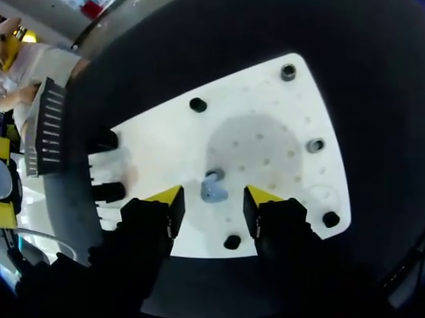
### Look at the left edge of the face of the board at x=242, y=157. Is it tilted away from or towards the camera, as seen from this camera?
Away.

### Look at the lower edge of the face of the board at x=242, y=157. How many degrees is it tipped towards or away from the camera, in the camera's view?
Away by 1 degree.

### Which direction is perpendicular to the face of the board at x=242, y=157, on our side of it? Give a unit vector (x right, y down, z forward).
[-0.38, 0.02, -0.93]

